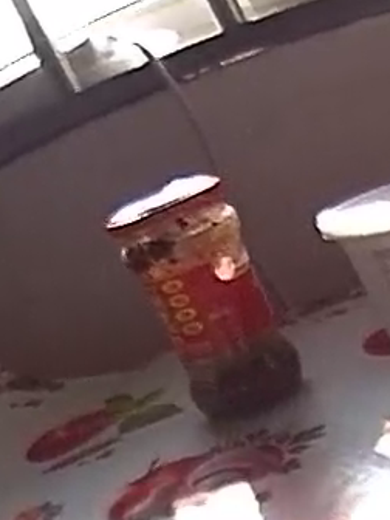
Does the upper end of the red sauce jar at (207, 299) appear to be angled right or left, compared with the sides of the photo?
Left

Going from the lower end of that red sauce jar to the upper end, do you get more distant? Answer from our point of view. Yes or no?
No

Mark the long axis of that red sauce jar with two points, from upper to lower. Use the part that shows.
(158, 186) and (256, 413)

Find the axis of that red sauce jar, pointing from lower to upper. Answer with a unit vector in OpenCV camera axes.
[-0.38, -0.91, -0.17]

